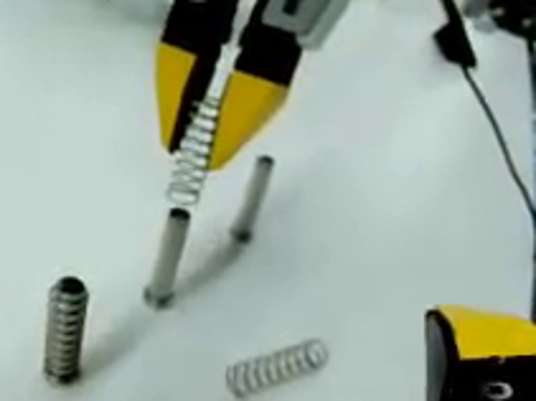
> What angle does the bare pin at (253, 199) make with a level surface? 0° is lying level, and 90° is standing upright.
88 degrees.
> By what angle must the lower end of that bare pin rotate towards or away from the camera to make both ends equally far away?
Turn it 31 degrees towards the camera.
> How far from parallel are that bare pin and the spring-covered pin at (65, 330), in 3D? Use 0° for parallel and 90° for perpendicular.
2 degrees.
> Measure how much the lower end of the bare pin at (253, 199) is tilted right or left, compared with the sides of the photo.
19 degrees left.
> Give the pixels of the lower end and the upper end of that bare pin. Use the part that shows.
(237, 242) and (268, 155)
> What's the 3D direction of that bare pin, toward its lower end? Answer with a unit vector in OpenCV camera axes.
[-0.29, 0.82, 0.50]
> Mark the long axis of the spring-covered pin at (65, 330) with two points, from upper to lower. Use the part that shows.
(70, 277) and (60, 383)
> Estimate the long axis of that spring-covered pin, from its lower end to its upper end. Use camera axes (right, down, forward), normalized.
[0.25, -0.83, -0.50]
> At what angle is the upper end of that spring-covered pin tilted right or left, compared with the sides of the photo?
5 degrees right.
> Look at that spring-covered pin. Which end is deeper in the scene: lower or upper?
Lower.
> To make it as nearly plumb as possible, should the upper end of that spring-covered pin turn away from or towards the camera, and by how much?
Turn it 1 degree towards the camera.
